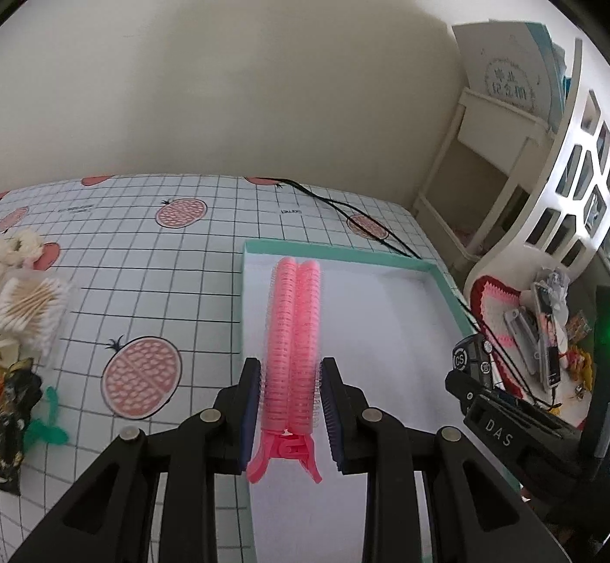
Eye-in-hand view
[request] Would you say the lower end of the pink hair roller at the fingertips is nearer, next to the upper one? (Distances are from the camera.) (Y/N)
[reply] Y
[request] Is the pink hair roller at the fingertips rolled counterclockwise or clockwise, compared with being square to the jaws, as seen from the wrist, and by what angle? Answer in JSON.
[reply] {"direction": "clockwise", "degrees": 4}
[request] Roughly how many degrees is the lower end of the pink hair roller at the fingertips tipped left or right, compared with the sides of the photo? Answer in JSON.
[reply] {"direction": "left", "degrees": 3}
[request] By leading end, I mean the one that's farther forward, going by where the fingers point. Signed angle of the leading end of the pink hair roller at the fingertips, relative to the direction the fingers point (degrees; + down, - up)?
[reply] -50
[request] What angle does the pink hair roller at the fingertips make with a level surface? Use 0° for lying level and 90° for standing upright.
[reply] 16 deg
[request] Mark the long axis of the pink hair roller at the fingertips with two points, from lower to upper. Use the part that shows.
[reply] (285, 485) and (296, 258)
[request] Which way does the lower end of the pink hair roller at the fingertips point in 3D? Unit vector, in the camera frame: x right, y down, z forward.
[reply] (-0.02, 0.88, -0.47)
